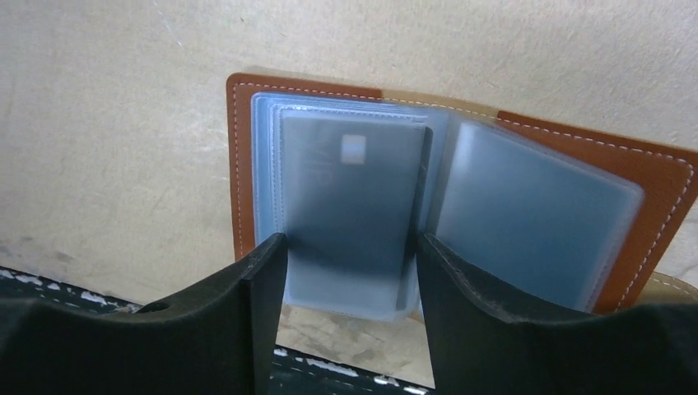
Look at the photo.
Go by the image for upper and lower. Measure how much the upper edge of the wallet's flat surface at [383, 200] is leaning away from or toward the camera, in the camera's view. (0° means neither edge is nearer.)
20° toward

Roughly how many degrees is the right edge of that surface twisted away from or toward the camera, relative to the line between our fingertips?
6° toward

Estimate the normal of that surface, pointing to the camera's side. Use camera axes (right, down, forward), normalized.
(-0.12, 0.33, -0.94)

